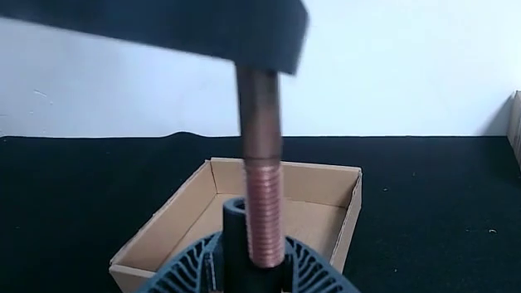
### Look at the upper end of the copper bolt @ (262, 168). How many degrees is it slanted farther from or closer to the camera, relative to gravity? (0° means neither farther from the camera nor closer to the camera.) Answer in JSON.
{"direction": "closer", "degrees": 1}

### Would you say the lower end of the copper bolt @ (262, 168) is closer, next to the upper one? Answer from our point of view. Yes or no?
no

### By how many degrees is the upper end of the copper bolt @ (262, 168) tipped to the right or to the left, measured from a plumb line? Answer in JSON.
{"direction": "right", "degrees": 8}

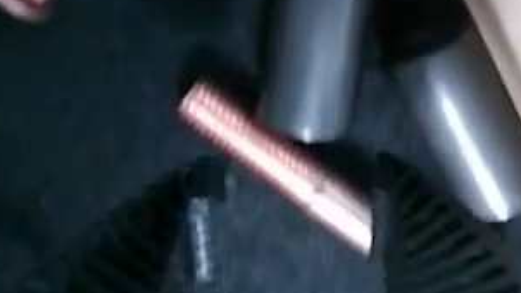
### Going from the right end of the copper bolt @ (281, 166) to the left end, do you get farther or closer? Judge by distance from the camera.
closer

